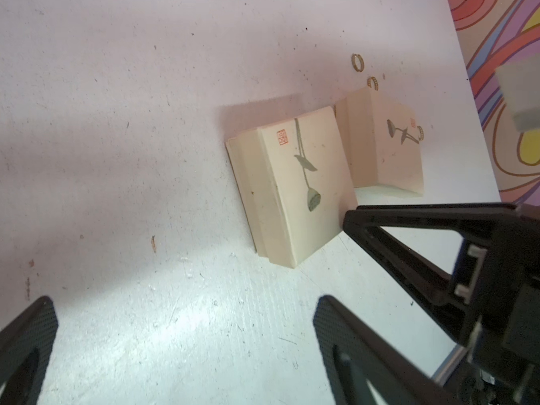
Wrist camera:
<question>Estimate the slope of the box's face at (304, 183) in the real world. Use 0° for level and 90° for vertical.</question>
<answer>2°.</answer>
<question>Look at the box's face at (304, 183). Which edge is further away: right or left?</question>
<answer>Right.</answer>
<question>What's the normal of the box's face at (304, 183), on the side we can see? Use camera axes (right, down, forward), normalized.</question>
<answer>[0.72, -0.02, -0.69]</answer>
